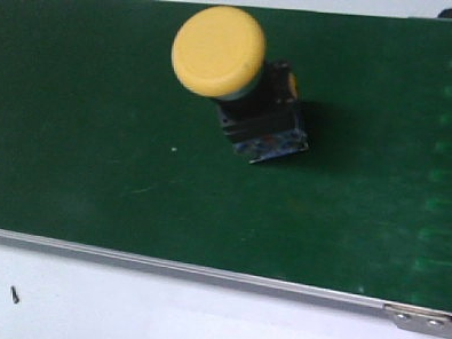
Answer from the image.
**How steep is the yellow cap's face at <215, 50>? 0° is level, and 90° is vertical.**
5°

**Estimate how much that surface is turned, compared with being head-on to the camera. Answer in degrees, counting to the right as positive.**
-24

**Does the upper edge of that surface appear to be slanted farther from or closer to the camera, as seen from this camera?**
Farther

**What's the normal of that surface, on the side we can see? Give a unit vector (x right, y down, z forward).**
(-0.35, -0.30, -0.89)

